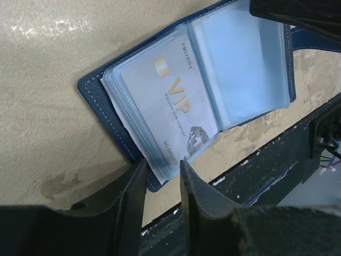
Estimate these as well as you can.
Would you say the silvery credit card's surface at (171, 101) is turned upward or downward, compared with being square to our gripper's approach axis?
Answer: up
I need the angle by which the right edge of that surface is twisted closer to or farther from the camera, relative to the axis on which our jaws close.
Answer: farther by 34 degrees
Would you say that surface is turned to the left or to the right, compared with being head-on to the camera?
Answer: right
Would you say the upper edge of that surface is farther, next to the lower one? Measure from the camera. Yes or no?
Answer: no
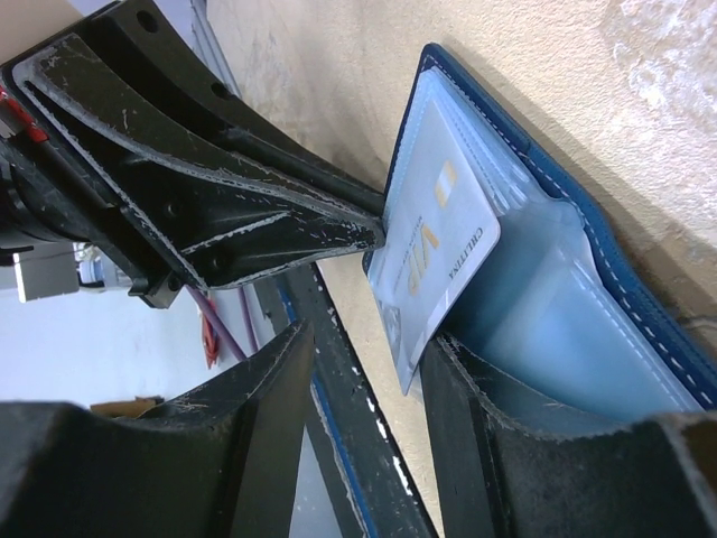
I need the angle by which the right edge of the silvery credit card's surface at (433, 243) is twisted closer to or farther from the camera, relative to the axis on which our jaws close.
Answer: closer by 72 degrees
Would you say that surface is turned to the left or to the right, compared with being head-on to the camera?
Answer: left
